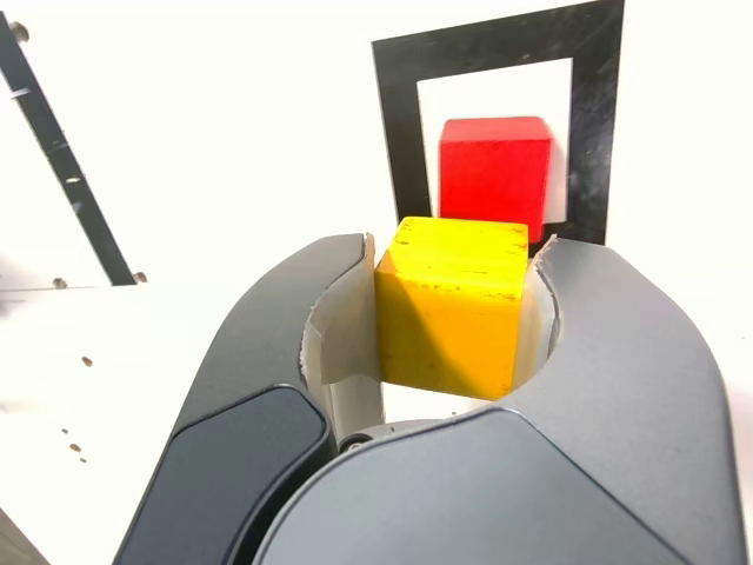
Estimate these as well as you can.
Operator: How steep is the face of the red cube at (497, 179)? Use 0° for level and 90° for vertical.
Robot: 2°
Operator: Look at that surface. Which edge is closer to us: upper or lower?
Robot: upper
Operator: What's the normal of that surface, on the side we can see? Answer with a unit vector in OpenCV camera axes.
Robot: x=-0.17, y=0.48, z=-0.86
